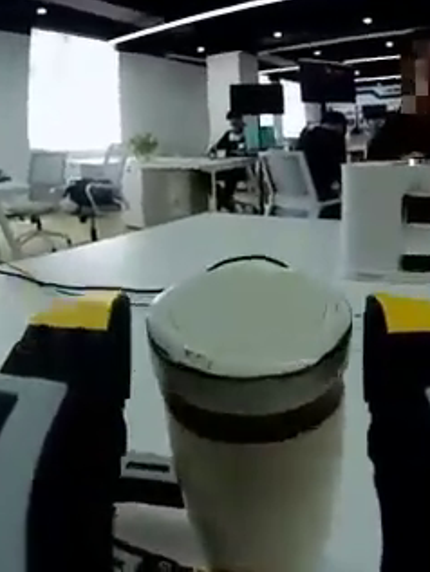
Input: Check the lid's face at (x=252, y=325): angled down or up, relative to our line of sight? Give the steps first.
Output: Normal (right, down, forward): (-0.03, -0.76, -0.65)
Result: up
